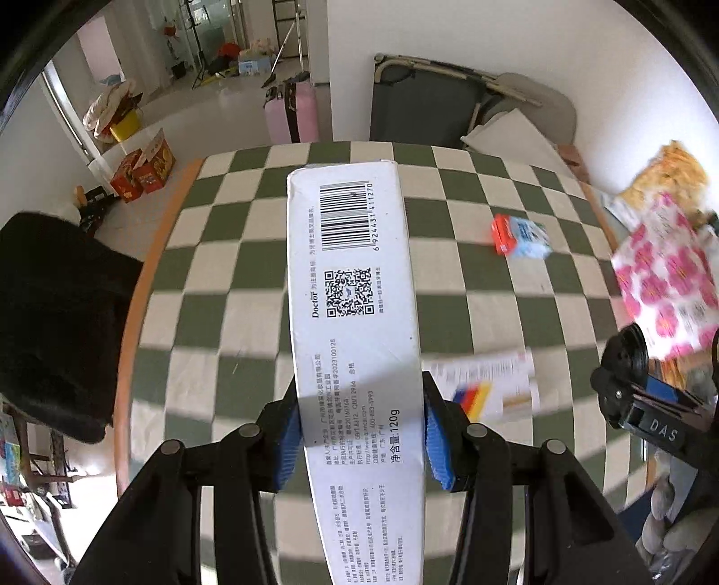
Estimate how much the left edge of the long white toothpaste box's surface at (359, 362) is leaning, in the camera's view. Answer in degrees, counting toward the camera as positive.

-2

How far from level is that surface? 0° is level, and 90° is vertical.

16 degrees

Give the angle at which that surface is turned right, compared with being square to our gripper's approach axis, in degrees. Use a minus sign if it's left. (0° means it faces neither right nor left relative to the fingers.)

-2

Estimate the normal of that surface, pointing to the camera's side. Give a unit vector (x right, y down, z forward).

x=-0.03, y=-0.16, z=-0.99

